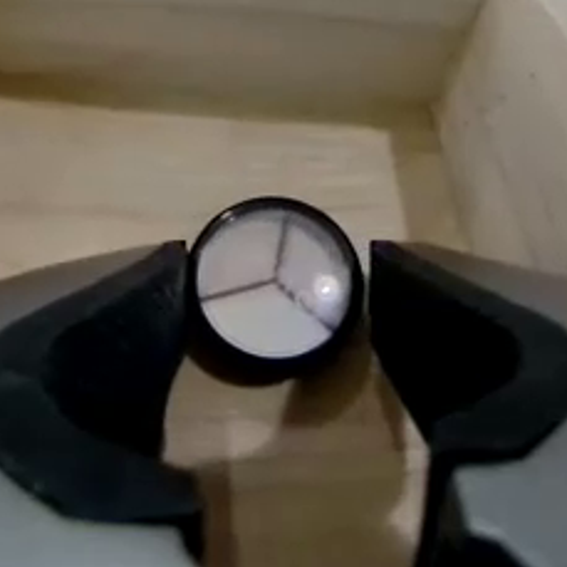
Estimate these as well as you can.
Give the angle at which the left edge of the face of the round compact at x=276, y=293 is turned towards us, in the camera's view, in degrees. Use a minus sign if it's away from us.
4
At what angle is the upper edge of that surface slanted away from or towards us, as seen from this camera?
away from us by 11 degrees
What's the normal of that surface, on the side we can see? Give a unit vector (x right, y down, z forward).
(0.08, -0.21, -0.97)
